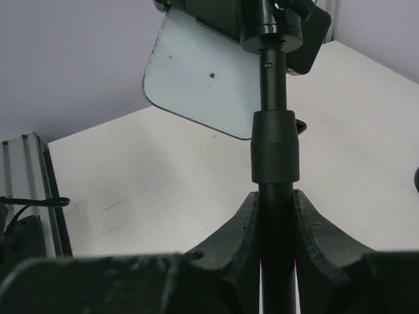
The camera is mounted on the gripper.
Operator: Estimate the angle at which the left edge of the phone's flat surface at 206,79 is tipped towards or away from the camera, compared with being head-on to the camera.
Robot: Away from the camera by 3 degrees.
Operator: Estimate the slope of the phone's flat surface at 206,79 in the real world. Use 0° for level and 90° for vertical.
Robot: 63 degrees.
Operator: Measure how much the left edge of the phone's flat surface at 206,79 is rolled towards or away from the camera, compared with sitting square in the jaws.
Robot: Towards the camera by 10 degrees.
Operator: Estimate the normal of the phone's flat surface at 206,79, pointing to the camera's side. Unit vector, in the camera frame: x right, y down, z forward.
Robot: [-0.03, 0.32, -0.95]
